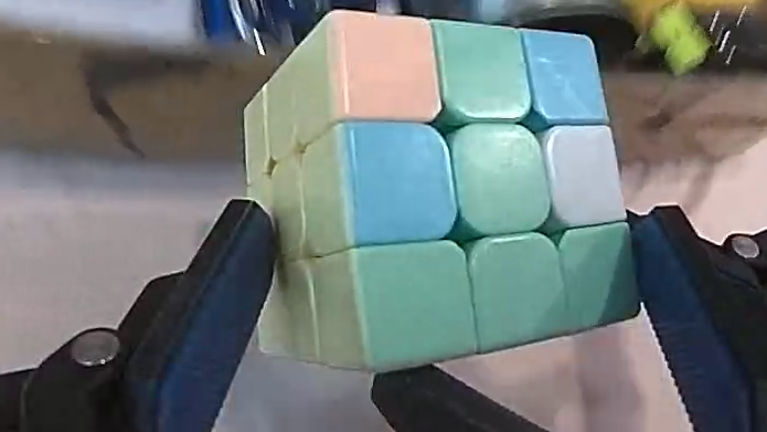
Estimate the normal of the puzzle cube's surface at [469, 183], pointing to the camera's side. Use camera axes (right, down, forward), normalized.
x=0.39, y=-0.13, z=-0.91
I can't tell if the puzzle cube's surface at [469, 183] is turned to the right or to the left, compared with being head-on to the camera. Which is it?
To the right.
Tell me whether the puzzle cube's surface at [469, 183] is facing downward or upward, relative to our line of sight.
Upward.
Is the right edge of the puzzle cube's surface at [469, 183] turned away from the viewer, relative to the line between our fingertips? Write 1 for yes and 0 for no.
1
